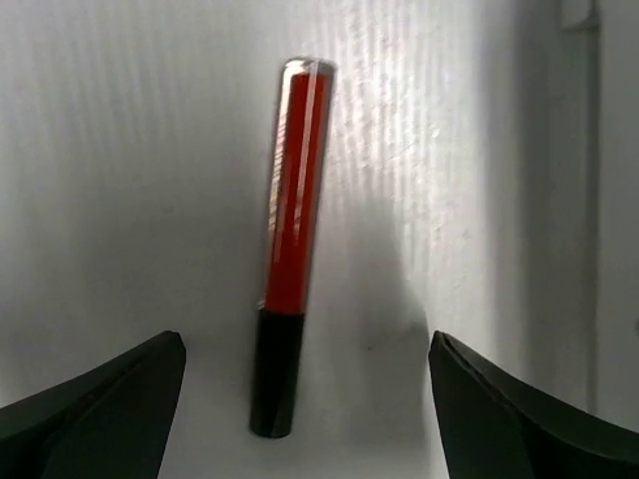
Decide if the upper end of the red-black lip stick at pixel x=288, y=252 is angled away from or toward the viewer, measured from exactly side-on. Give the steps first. Ends: upper x=309, y=58; lower x=269, y=437
Axis, lower to upper (right, down, forward): x=0.12, y=-0.98, z=-0.13
Result: Toward the viewer.
